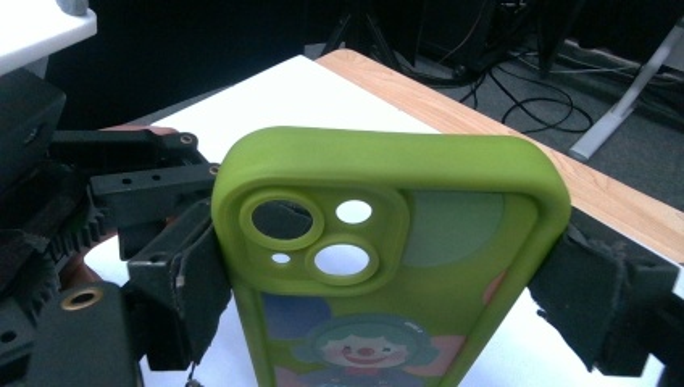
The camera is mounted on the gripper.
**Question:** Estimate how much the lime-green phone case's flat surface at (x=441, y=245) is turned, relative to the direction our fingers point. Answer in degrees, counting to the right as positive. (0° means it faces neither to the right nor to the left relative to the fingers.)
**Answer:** 1

